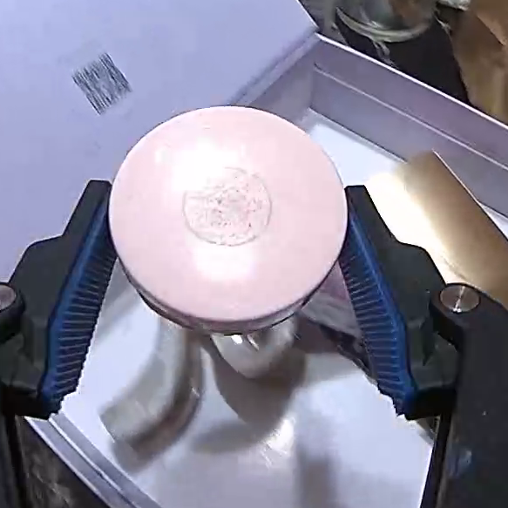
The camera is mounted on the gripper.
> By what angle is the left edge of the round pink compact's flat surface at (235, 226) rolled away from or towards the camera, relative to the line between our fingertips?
away by 1°
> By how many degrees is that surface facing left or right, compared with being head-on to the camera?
right by 1°
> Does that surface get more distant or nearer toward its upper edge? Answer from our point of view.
more distant
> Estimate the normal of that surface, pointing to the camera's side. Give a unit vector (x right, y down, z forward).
x=0.04, y=-0.29, z=-0.96
